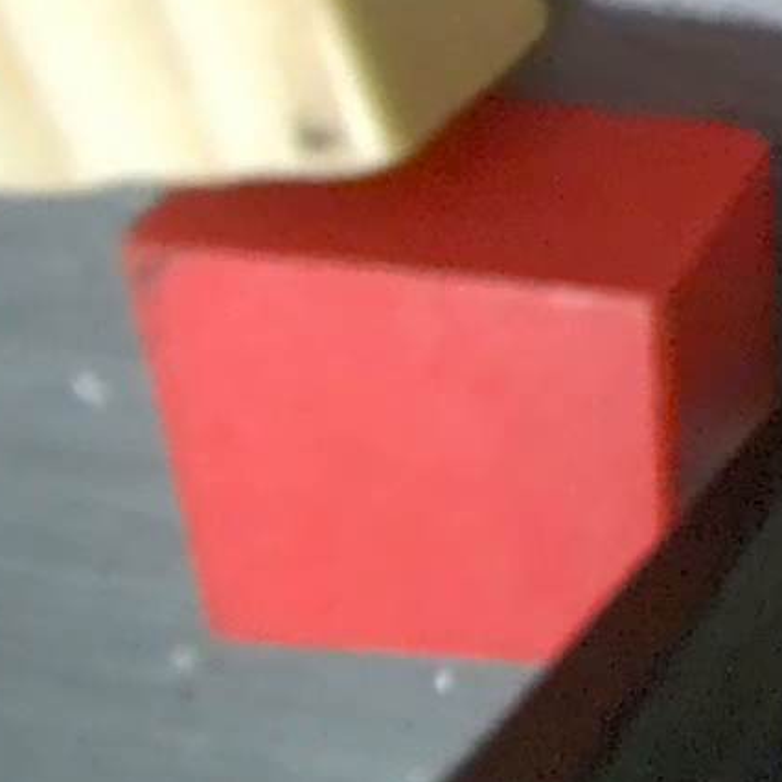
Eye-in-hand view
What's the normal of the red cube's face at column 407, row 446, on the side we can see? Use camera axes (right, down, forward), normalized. (-0.49, 0.67, -0.56)
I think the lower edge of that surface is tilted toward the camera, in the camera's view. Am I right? No
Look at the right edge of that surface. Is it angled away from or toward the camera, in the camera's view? Toward
